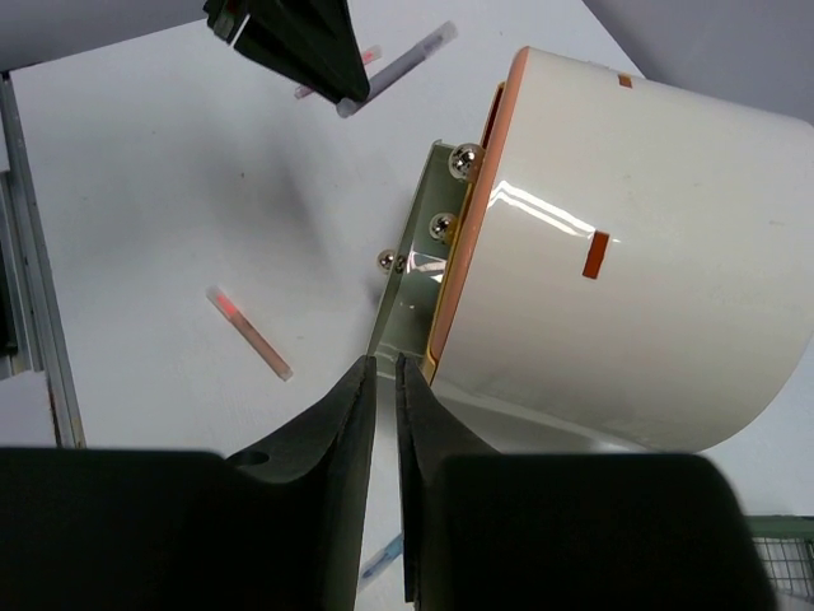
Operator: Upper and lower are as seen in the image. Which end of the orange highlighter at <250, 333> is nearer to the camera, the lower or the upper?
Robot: lower
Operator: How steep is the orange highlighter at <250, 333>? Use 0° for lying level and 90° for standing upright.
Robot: 2°
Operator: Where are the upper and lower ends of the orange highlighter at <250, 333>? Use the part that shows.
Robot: <209, 288> and <290, 378>
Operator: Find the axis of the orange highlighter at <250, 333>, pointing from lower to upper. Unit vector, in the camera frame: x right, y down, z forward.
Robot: x=-0.69, y=-0.66, z=0.30
